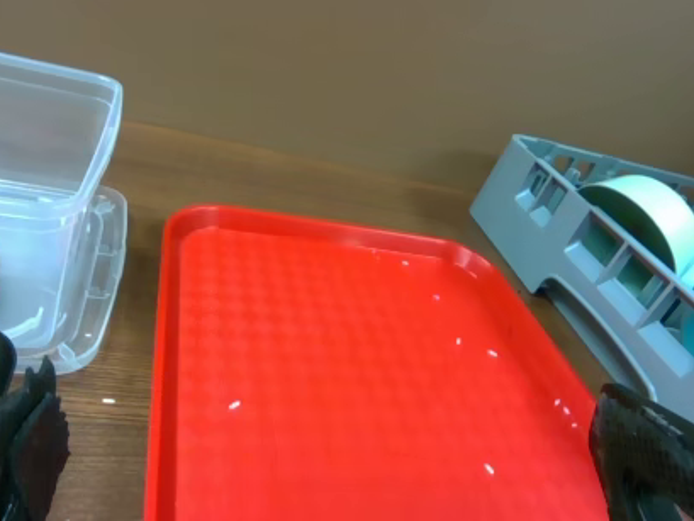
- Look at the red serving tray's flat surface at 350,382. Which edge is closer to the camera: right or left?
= Left
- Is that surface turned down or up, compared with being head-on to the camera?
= Up
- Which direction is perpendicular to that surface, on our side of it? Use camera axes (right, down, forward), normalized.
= [0.31, -0.79, -0.53]
